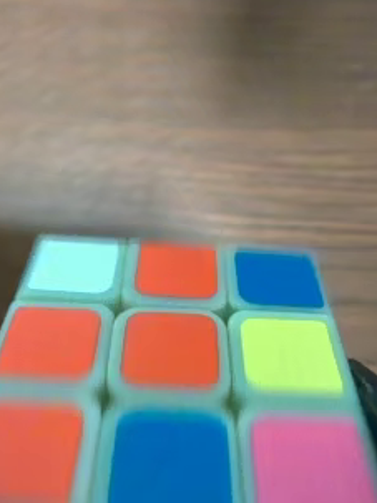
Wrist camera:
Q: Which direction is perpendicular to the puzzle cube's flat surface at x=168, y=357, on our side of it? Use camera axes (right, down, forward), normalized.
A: [0.08, -0.76, -0.64]
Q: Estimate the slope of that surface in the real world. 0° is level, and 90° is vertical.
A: 63°.
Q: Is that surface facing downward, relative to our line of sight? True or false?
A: False.
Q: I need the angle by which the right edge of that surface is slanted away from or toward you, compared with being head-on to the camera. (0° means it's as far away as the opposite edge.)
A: 4° away from me.
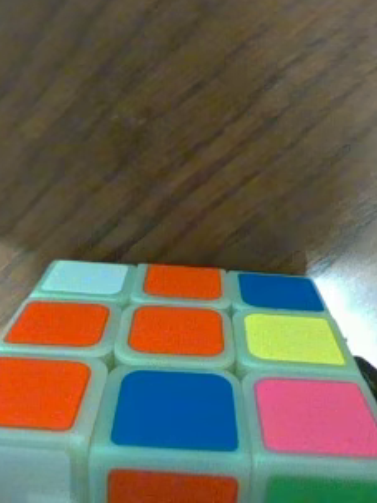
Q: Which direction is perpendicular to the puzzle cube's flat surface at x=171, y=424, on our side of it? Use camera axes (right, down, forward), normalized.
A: [0.06, -0.91, -0.41]
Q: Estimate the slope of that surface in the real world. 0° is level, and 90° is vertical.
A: 87°.
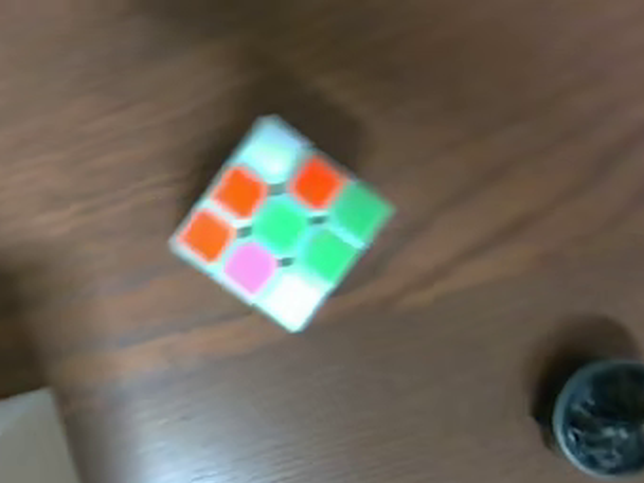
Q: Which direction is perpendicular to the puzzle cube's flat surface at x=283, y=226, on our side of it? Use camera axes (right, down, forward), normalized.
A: [0.19, -0.02, -0.98]
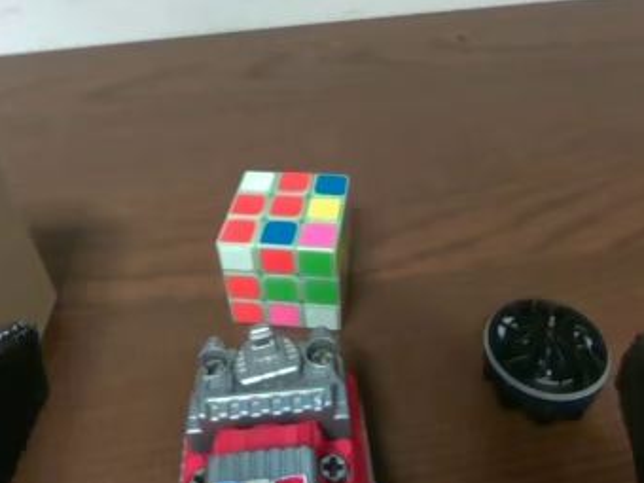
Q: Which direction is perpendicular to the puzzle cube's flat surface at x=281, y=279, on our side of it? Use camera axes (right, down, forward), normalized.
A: [-0.14, 0.70, -0.70]
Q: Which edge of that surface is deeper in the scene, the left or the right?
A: The left edge.
